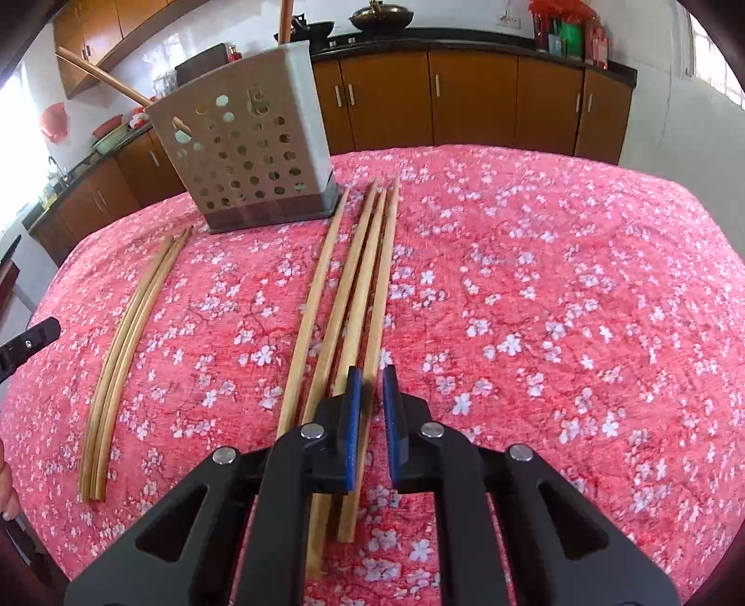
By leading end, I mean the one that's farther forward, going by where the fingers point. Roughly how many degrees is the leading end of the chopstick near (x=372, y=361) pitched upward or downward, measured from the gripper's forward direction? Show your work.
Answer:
Ends: upper (x=395, y=176); lower (x=347, y=543)
Axis, lower to upper (right, down, forward): x=0.12, y=-0.79, z=0.61
Fingers: x=0.00, y=-0.26, z=0.97
Result: 38 degrees up
